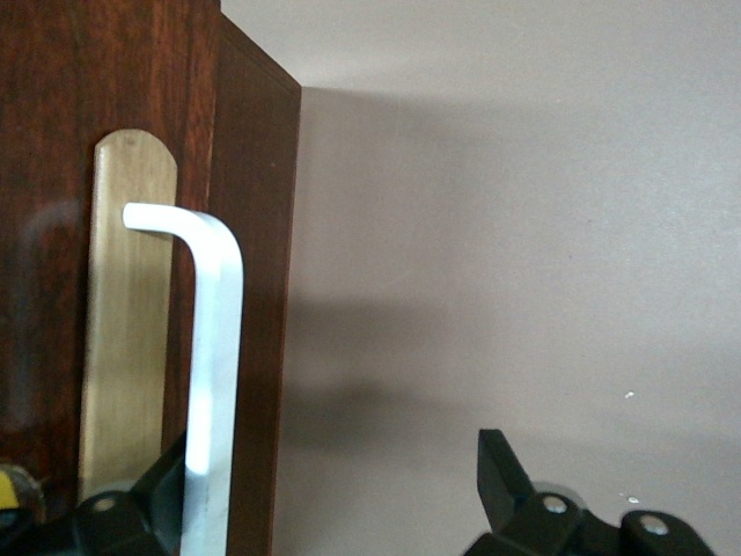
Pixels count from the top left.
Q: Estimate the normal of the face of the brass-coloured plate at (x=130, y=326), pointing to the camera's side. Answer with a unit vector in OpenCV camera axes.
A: [0.88, 0.06, -0.47]
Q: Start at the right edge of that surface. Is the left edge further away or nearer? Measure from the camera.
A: Nearer.
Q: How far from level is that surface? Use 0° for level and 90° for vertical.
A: 78 deg.
